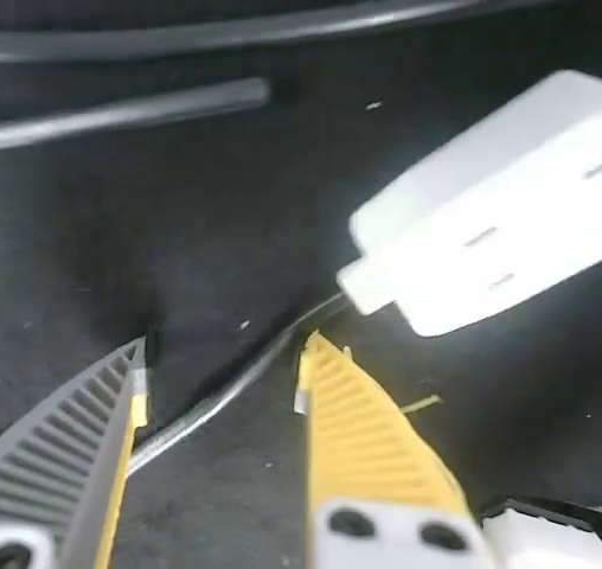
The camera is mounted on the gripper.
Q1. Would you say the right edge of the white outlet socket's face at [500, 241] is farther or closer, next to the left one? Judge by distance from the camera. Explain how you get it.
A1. Normal (right, down, forward): (0.11, 0.48, -0.87)
Result: Farther

